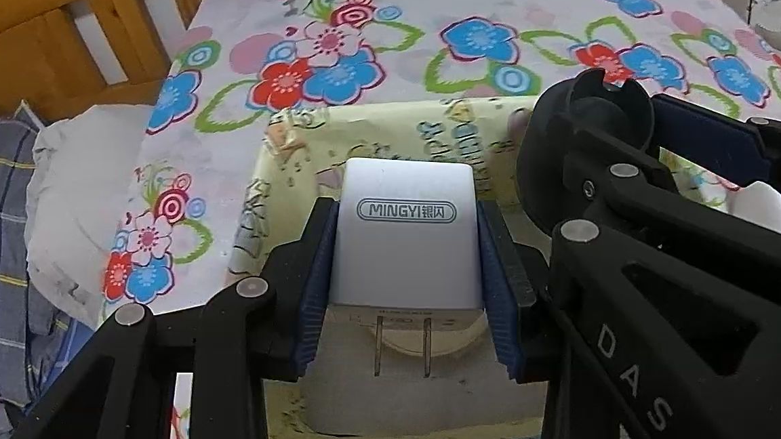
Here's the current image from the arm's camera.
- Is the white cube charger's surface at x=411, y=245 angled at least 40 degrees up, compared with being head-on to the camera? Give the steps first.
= Normal (right, down, forward): x=0.03, y=-0.40, z=-0.91
Result: no
